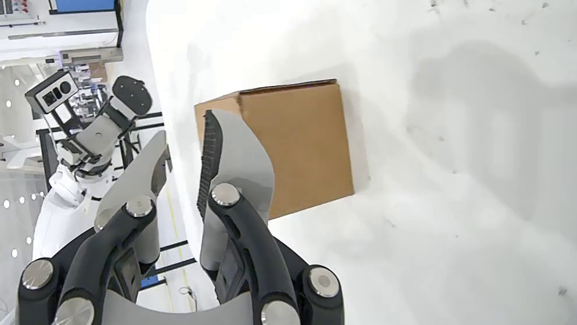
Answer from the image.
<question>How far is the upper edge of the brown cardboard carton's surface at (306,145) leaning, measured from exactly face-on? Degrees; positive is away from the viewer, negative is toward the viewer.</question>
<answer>-5</answer>
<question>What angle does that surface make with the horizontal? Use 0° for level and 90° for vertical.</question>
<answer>88°</answer>
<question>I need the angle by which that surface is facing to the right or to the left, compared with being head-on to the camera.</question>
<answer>right by 39°</answer>
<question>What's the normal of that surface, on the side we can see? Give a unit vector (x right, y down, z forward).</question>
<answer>[0.58, 0.12, -0.80]</answer>
